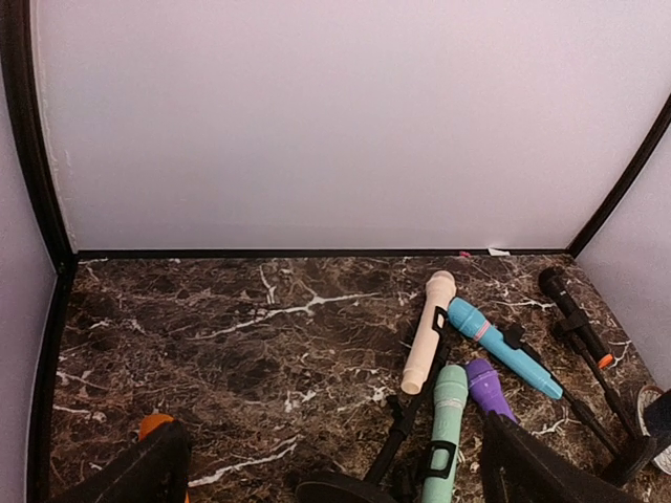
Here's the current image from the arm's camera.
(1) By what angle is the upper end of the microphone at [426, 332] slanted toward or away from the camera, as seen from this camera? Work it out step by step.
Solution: Ends: upper [443, 270]; lower [408, 394]
Axis, lower to upper (right, down, forward): [0.38, -0.54, 0.76]
Result: away by 45 degrees
